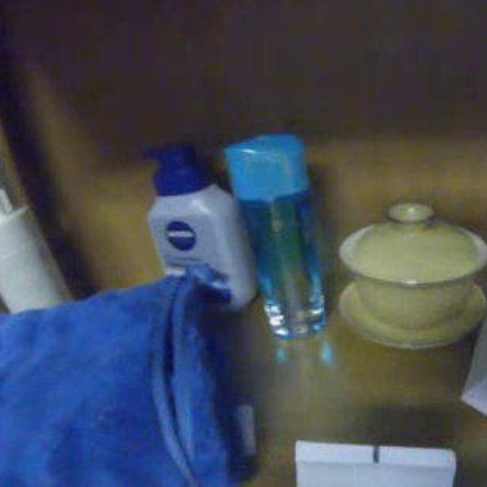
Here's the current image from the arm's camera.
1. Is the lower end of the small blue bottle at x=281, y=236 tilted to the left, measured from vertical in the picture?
Nope
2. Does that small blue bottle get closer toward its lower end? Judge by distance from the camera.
Nope
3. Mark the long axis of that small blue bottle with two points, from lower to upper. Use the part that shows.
x=304, y=336 and x=259, y=136
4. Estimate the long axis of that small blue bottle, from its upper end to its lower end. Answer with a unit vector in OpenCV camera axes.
x=0.22, y=0.87, z=0.45
